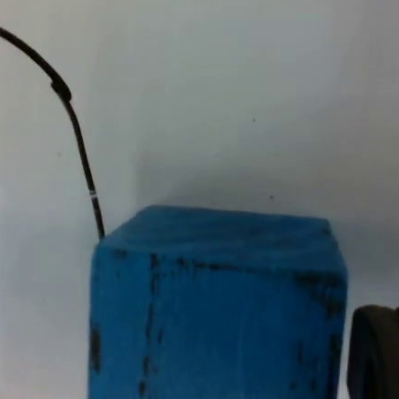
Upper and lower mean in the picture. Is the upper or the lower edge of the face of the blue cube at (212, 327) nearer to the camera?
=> upper
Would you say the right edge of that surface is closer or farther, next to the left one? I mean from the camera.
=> closer
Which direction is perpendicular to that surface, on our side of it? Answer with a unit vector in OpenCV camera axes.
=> (-0.20, 0.12, -0.97)
